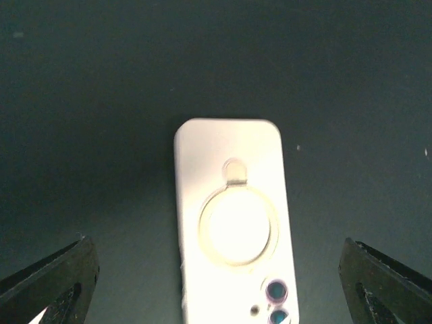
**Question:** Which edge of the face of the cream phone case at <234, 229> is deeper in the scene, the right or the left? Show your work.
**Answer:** Normal (right, down, forward): x=0.28, y=-0.17, z=-0.95
Result: The right edge

